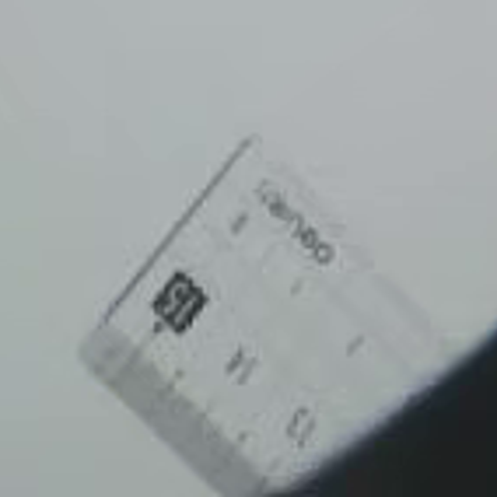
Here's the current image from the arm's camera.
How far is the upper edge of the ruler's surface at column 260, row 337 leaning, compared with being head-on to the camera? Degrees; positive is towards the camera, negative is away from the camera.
-4
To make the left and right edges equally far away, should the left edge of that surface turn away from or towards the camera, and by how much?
turn it 34 deg away from the camera
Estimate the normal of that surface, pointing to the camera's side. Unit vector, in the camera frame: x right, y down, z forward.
x=0.56, y=-0.08, z=-0.83
